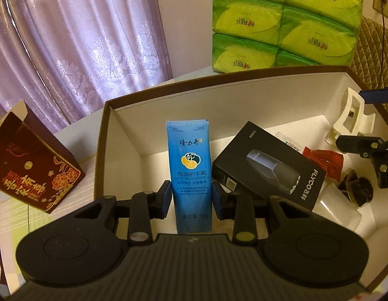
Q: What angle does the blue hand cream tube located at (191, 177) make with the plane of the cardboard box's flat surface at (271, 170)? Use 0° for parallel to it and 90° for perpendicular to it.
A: 18 deg
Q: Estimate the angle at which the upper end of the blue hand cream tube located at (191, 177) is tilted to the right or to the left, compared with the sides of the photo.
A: 4 deg to the left
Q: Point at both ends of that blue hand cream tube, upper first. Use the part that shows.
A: (187, 120) and (194, 233)
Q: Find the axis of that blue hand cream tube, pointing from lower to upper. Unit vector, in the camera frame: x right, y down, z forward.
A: (-0.06, -0.98, 0.21)
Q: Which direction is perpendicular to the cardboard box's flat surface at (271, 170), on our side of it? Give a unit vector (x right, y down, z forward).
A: (-0.11, -0.49, -0.87)
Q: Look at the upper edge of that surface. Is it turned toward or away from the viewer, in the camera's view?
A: away from the viewer
